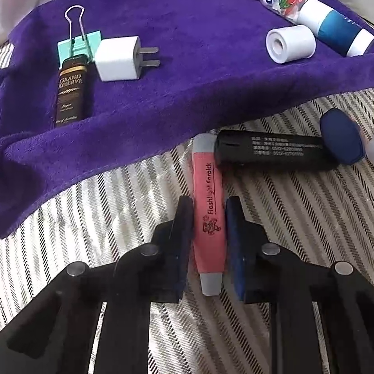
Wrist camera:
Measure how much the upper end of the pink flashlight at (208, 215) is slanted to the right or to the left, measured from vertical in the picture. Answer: Left by 4°.
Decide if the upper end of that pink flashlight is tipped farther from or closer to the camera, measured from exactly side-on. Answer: Farther.
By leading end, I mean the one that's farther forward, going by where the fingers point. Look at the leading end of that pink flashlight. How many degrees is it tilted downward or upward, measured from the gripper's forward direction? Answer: Up by 45°.
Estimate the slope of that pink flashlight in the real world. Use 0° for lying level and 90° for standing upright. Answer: 2°.
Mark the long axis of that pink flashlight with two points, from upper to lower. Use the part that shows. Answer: (203, 133) and (213, 295)
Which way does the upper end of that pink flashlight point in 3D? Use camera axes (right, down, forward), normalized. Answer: (-0.02, -0.94, 0.33)
